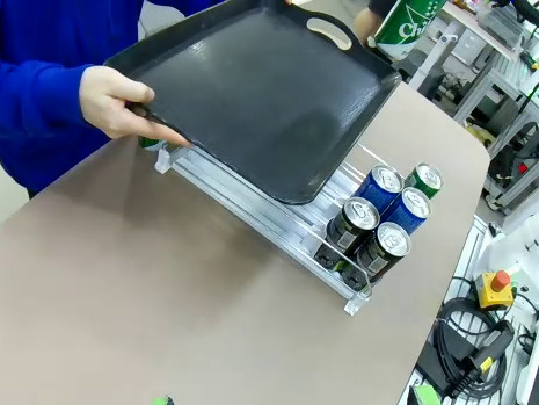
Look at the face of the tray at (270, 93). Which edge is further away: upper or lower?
Upper.
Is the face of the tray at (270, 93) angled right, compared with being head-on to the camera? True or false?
True.
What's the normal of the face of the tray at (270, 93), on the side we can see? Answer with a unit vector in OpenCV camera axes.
x=0.31, y=-0.54, z=-0.78
